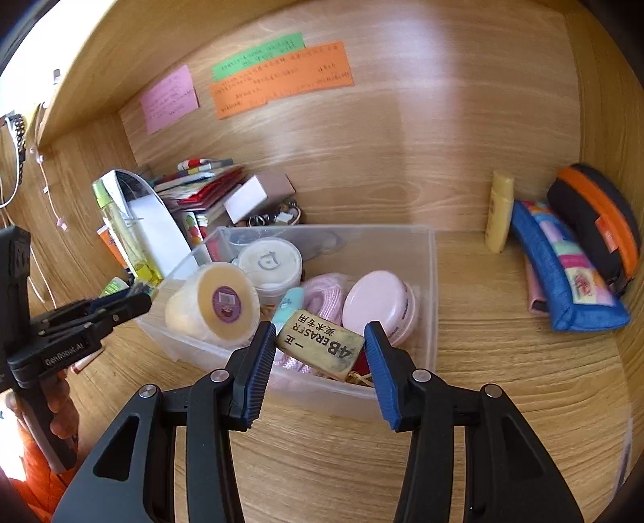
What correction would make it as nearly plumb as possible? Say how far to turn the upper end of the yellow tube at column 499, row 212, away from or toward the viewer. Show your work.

Ends: upper column 503, row 172; lower column 492, row 252
Axis, lower to upper (right, down, forward): x=-0.22, y=-0.78, z=-0.58
Up: x=-0.20, y=-0.79, z=-0.58
Result: turn it 1 degree away from the viewer

